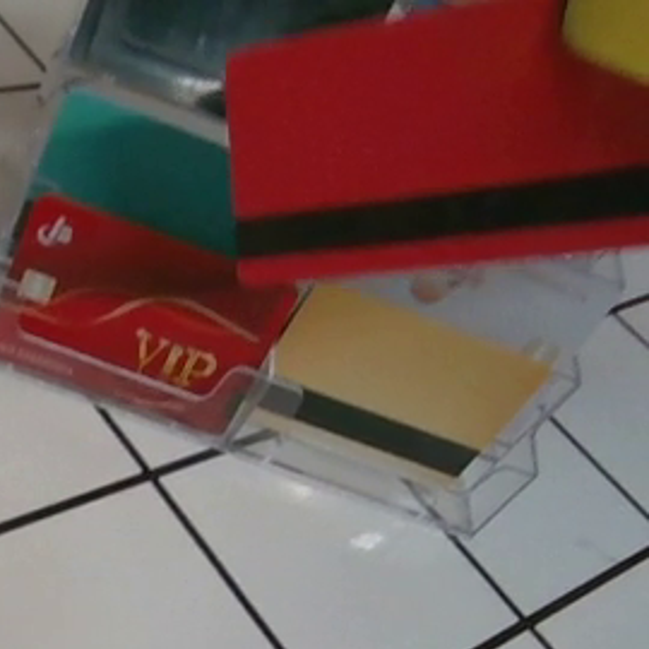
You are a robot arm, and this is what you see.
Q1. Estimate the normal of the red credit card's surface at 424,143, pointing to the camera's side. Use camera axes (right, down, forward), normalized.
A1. (-0.06, 0.06, -1.00)

